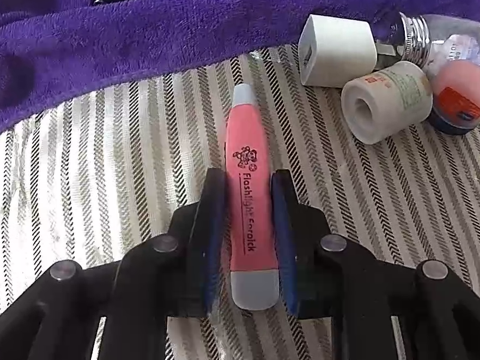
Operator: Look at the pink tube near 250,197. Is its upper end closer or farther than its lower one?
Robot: Farther
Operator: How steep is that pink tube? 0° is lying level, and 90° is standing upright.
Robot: 1°
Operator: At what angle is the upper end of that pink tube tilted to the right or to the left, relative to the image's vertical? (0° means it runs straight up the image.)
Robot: Left by 4°
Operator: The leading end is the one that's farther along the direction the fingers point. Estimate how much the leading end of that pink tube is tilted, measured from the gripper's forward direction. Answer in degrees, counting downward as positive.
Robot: -44
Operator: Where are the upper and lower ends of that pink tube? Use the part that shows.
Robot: 243,84 and 257,310
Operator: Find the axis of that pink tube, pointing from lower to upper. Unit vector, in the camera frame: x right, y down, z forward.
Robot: [-0.05, -0.96, 0.28]
